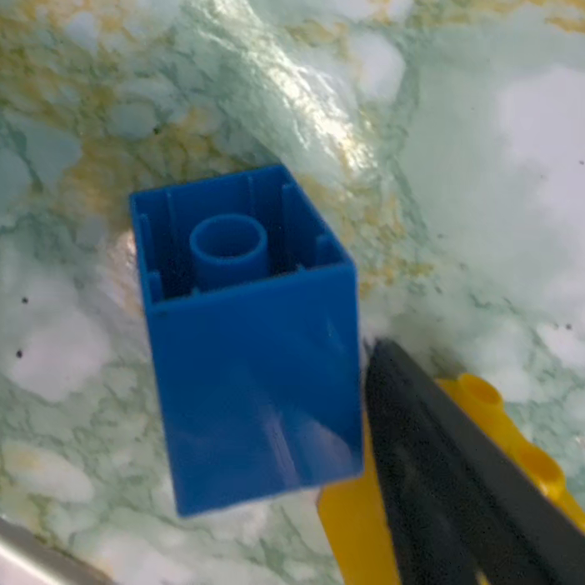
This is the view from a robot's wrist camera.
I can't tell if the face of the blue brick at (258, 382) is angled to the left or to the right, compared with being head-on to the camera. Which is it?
right
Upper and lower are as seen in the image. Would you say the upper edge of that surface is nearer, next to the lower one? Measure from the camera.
yes
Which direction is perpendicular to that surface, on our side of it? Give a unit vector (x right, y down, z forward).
(0.34, 0.57, -0.75)
